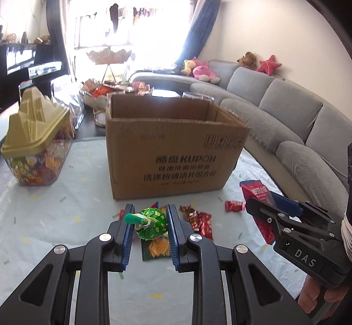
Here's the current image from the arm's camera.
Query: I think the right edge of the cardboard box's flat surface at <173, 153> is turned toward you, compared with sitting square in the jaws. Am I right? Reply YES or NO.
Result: NO
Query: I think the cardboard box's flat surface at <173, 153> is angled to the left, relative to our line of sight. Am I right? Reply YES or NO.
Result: NO
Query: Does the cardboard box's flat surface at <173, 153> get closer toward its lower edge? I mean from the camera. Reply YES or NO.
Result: NO
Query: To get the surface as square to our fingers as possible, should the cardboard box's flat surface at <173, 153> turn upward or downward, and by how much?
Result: Turn it up by 26°.
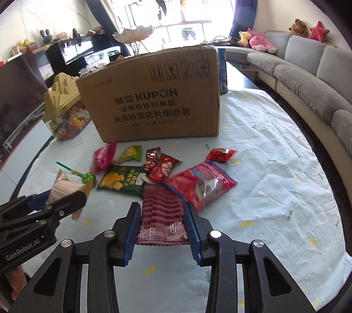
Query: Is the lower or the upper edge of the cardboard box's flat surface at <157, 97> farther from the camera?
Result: Lower.
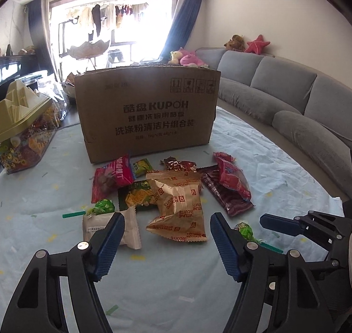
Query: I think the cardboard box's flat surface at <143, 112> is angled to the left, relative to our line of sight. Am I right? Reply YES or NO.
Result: NO
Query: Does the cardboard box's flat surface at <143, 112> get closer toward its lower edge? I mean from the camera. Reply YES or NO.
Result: NO
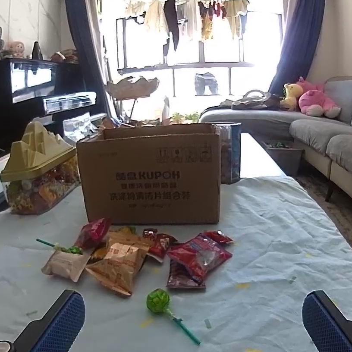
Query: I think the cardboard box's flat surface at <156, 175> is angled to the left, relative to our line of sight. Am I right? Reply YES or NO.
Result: YES
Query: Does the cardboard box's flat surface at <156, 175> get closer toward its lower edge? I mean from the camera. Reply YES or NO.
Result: NO
